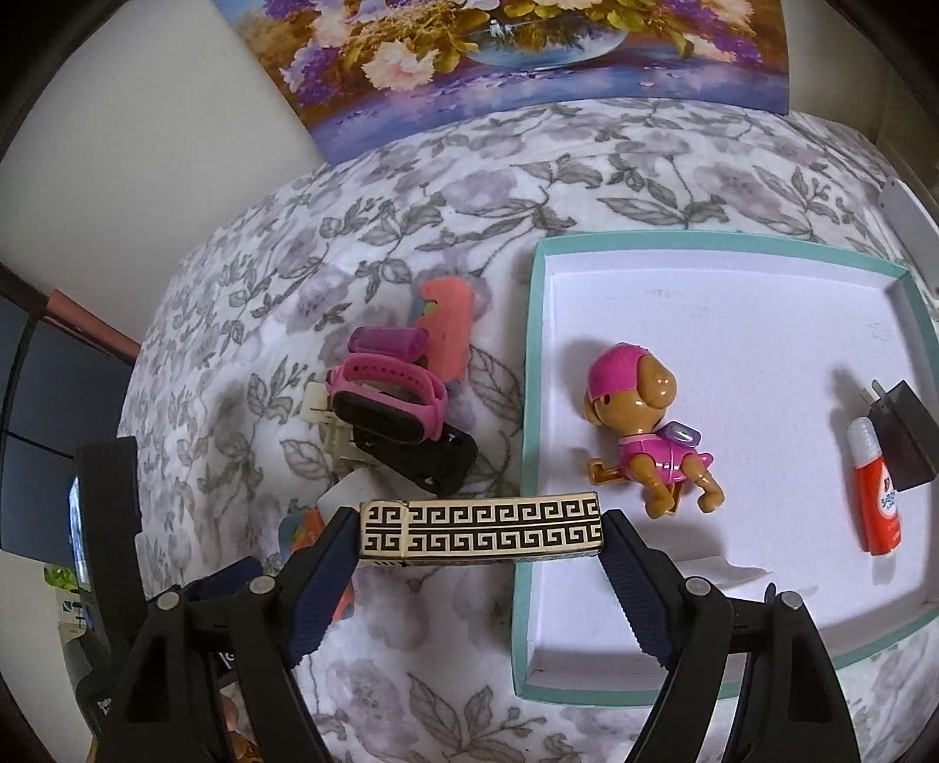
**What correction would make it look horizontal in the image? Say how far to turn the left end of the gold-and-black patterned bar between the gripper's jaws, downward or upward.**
Turn it upward by 3 degrees

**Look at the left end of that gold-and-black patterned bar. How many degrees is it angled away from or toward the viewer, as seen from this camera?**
0 degrees

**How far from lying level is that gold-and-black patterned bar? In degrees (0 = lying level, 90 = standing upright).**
18 degrees

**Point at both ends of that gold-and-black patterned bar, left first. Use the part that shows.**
(360,534) and (600,520)

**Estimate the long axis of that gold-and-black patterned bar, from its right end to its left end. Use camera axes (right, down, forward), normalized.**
[-1.00, 0.06, 0.01]

